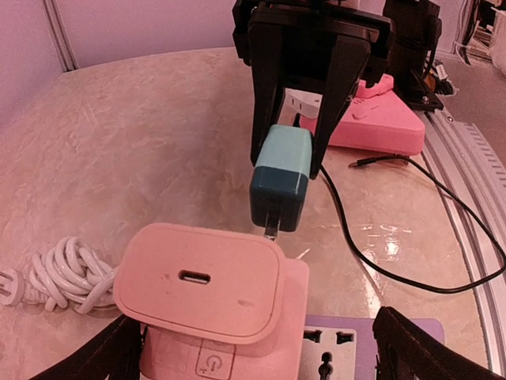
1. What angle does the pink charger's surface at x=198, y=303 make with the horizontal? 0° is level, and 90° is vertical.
8 degrees
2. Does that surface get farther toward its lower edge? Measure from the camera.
no
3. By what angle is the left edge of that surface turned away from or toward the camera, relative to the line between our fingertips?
2 degrees away
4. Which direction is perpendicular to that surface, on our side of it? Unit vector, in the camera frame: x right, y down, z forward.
x=-0.05, y=-0.55, z=-0.83
